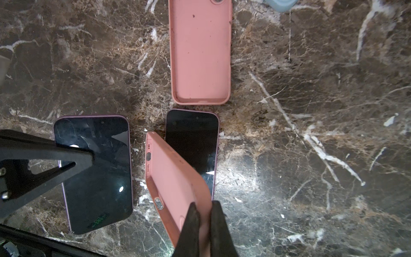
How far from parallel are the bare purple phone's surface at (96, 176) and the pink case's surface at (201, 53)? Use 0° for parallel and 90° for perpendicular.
41°
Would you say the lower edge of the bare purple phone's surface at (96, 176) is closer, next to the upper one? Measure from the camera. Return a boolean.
false
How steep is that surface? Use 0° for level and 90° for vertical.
40°
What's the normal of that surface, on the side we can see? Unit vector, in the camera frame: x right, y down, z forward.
(0.47, 0.25, -0.85)
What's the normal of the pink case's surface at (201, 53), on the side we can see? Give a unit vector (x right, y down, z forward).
(-0.21, 0.15, -0.97)
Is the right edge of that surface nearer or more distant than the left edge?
nearer
